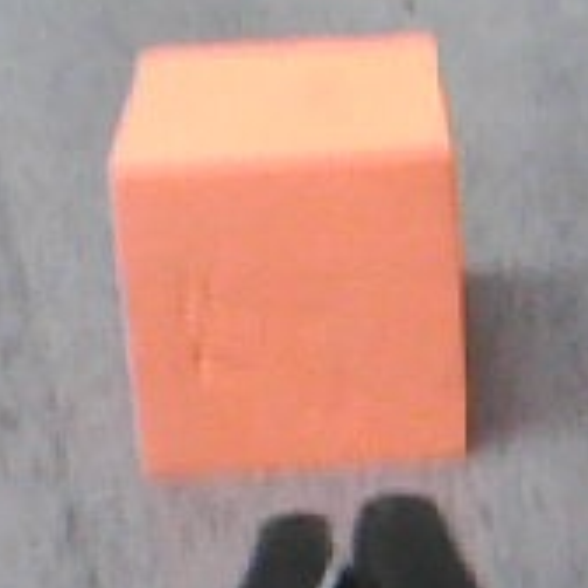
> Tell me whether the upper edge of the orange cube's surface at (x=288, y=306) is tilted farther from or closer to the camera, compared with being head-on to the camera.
Closer
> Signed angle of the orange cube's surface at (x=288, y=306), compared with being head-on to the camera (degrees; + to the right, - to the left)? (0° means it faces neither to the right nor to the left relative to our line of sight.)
0
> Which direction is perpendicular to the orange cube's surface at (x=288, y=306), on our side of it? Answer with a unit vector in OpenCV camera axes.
[0.00, 0.45, -0.89]
